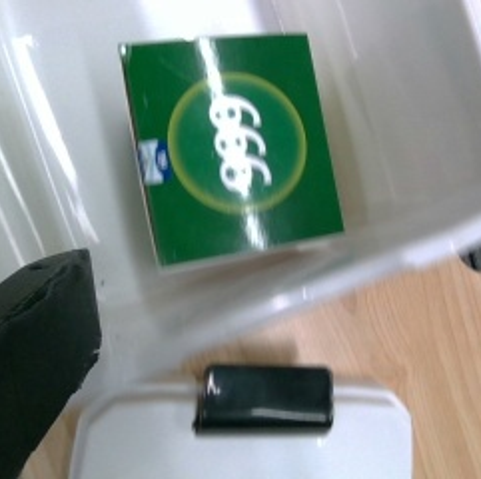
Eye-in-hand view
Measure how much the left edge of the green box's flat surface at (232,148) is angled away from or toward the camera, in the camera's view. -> 7 deg toward
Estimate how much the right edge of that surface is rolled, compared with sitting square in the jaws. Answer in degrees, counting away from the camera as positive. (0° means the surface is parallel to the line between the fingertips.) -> 12
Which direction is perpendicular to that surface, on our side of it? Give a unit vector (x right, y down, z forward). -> [0.13, -0.06, -0.99]
